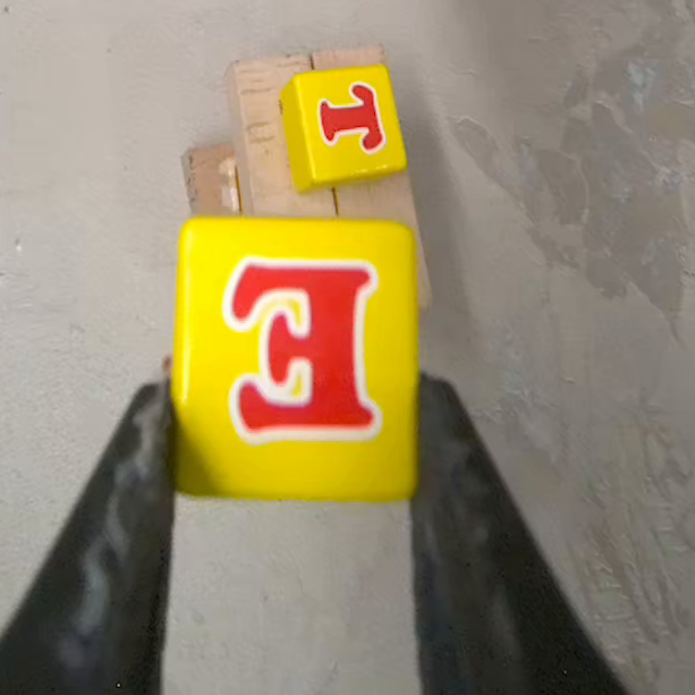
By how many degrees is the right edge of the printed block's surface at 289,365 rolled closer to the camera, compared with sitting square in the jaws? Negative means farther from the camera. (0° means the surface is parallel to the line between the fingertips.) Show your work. Normal (right, down, forward): (0.10, 0.15, -0.98)
Line between the fingertips: (1.00, -0.02, 0.07)
Result: -2
